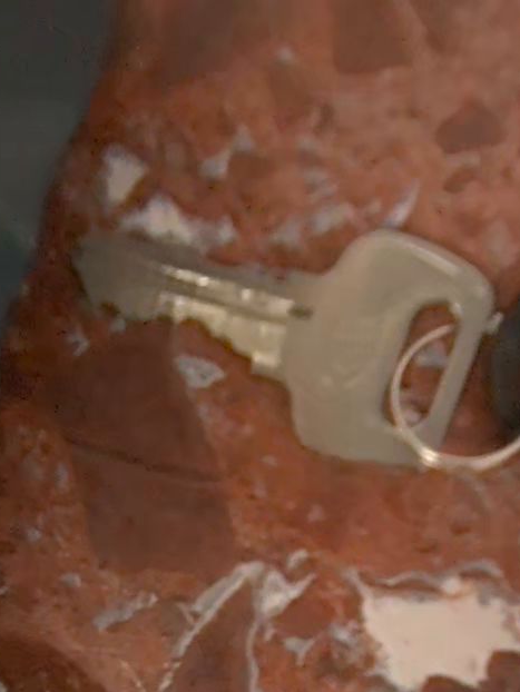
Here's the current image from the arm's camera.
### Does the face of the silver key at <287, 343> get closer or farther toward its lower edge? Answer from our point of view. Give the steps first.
Normal (right, down, forward): [-0.05, -0.14, -0.99]
Result: Closer

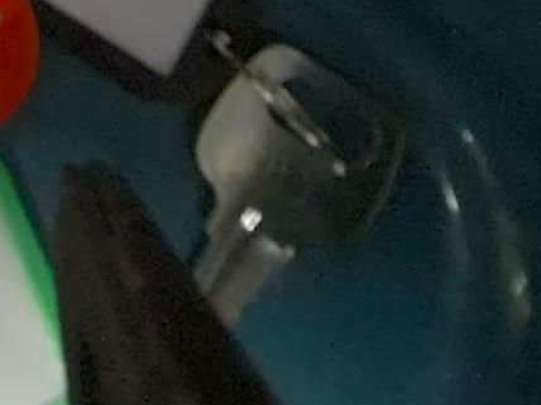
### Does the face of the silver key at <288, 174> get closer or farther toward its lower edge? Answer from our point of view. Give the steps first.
Normal (right, down, forward): [0.30, 0.48, -0.83]
Result: Farther

